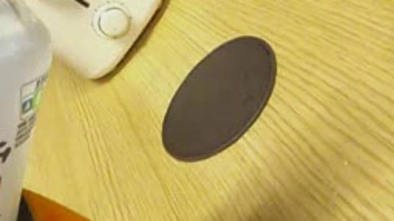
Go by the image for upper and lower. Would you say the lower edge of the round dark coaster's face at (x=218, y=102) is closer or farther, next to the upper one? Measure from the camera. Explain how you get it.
Normal (right, down, forward): (-0.70, -0.45, -0.55)
Result: Closer.
